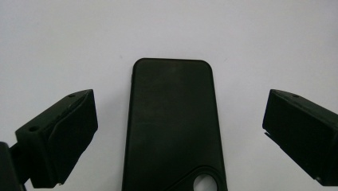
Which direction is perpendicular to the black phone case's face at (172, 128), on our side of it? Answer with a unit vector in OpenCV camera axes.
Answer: (0.07, -0.41, -0.91)
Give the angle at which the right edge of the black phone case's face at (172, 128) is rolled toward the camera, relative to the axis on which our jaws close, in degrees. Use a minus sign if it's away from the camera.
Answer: -4
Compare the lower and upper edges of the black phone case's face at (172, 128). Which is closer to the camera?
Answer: Lower.
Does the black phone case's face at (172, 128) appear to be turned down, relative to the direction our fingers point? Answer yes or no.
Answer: No.
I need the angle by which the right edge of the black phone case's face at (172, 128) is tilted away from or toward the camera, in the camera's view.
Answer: Away by 5°.
